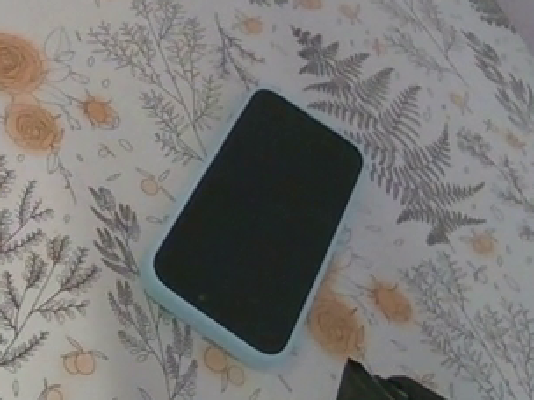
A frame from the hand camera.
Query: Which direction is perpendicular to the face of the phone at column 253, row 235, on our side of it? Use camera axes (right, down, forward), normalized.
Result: [0.47, -0.49, -0.73]
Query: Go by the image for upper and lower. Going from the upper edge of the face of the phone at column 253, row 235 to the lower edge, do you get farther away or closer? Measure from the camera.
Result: closer
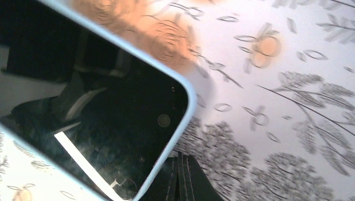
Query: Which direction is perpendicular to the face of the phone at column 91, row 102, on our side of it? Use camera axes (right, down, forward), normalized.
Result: [-0.14, 0.07, -0.99]
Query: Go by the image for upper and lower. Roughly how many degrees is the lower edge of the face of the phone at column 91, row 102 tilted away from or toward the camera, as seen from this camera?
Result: 5° away
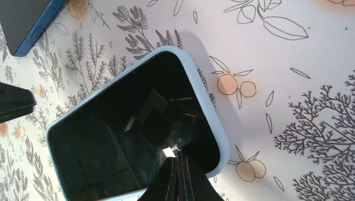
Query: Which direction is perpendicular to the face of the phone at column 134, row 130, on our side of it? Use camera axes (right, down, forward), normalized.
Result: [-0.44, 0.07, -0.89]
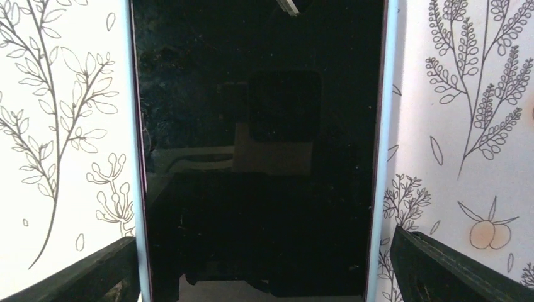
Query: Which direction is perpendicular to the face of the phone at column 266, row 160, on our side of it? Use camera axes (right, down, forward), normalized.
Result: [0.01, 0.14, -0.99]
